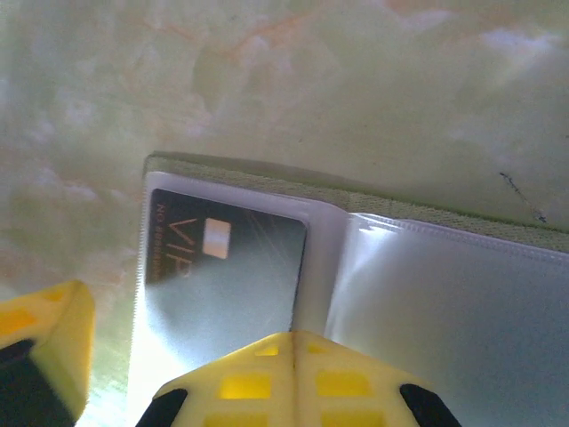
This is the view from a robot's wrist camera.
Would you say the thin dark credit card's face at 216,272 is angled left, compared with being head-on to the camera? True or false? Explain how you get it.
Normal (right, down, forward): x=-0.37, y=0.17, z=-0.91
Result: True
